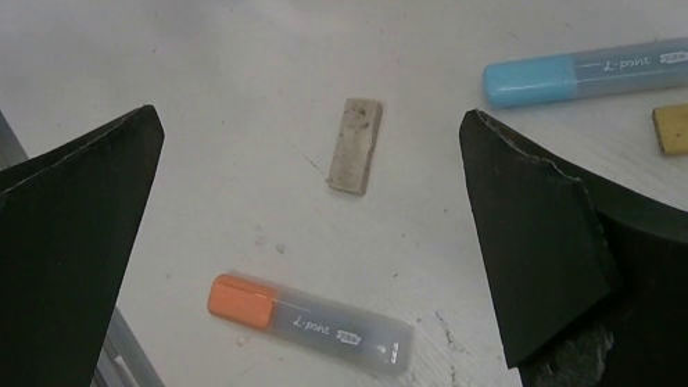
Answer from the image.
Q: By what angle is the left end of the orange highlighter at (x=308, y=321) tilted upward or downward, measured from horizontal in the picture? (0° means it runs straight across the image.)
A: 18° up.
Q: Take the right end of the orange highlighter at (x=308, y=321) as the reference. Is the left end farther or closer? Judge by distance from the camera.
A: Farther.
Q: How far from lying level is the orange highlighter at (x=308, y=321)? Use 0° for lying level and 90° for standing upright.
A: 6°.
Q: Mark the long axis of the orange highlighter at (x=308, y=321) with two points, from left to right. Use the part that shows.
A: (x=211, y=289) and (x=409, y=354)
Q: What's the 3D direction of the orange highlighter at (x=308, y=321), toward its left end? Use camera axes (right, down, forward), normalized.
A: [-0.93, -0.20, 0.31]
